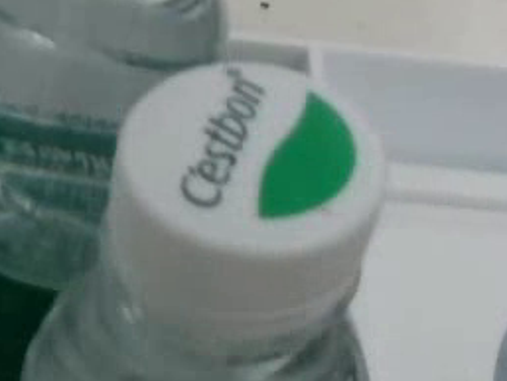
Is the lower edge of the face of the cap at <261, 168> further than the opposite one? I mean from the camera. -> No.
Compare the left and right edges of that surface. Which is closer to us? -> Left.
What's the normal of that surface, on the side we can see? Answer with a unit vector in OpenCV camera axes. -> x=0.14, y=-0.65, z=-0.75
